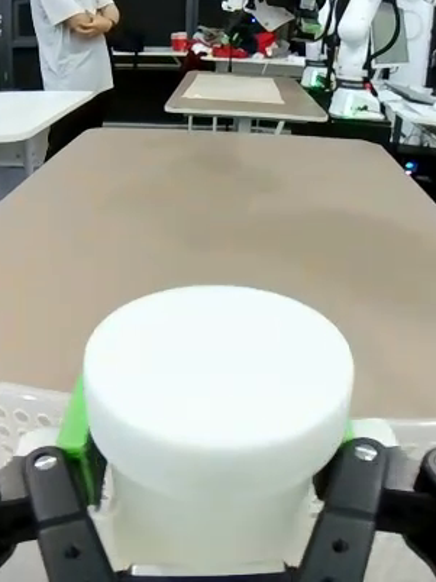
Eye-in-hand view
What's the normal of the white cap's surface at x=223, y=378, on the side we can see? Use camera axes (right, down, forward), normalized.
(0.02, -0.83, -0.56)
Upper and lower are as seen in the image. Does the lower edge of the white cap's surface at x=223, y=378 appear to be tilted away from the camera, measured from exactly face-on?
Nope.
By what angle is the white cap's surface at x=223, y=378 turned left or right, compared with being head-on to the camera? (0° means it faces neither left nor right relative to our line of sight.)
Right by 3 deg.
